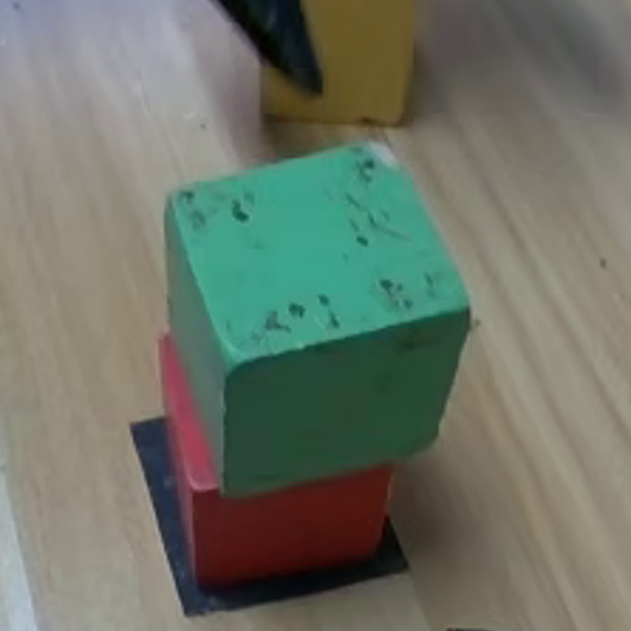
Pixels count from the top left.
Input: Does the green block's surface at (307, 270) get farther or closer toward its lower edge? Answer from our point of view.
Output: Closer.
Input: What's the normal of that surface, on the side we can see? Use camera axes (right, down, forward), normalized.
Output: (0.05, -0.66, -0.75)
